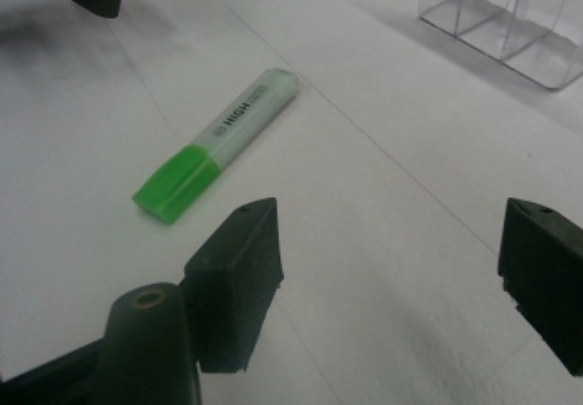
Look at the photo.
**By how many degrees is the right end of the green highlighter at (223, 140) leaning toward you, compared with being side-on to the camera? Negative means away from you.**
-26

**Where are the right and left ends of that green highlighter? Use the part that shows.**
(292, 72) and (149, 213)

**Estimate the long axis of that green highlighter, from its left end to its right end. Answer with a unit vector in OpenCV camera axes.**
(0.55, -0.73, 0.41)

